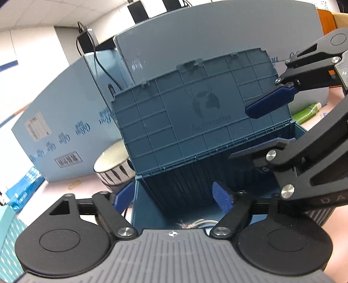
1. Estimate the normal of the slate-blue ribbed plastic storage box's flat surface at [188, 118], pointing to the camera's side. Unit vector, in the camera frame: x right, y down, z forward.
(-0.09, 0.10, -0.99)
